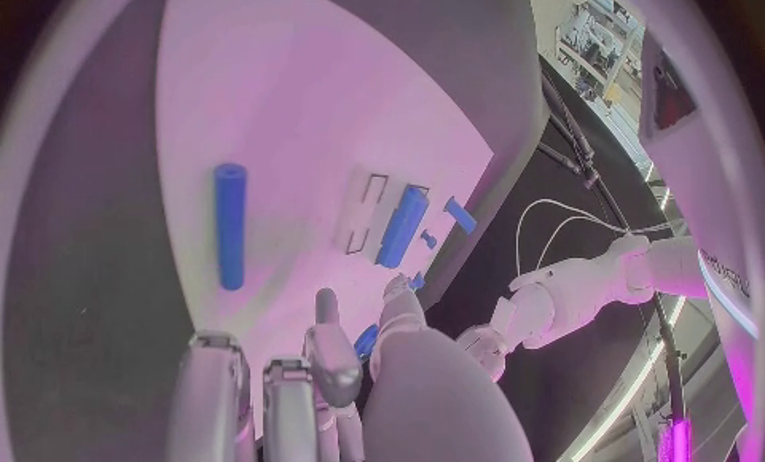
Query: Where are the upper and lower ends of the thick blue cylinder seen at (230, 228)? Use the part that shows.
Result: (231, 164) and (233, 289)
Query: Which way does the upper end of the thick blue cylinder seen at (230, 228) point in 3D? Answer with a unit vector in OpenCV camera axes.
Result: [0.39, -0.83, -0.39]
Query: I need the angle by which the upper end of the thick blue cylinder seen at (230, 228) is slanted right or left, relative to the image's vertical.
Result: Left by 1°
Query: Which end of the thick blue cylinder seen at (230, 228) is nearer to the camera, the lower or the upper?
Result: Upper
